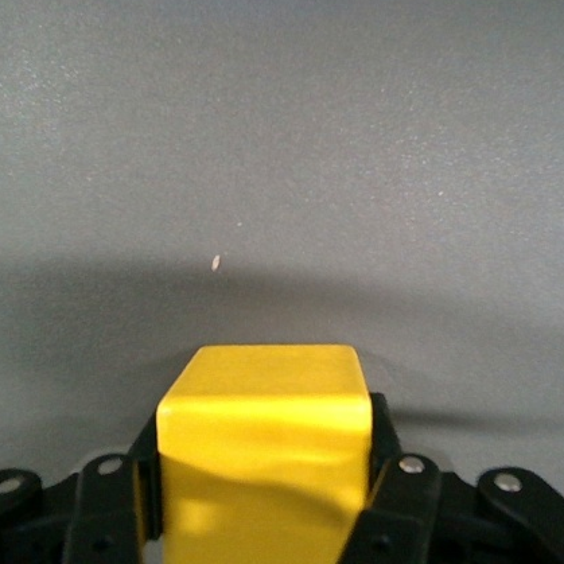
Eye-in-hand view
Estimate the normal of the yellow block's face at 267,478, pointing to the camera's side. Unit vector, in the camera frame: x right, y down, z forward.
(-0.03, 0.14, -0.99)
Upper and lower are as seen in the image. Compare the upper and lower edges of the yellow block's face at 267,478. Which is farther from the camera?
lower
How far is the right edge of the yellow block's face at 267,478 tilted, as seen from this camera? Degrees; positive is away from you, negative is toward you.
-4
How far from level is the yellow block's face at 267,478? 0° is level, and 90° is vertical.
1°
